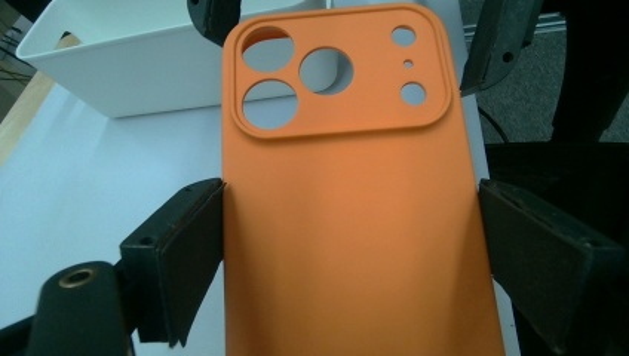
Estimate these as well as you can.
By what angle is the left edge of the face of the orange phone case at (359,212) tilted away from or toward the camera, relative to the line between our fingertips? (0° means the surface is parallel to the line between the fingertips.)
away by 2 degrees
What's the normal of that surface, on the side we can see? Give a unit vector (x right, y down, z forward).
(-0.03, -0.19, -0.98)
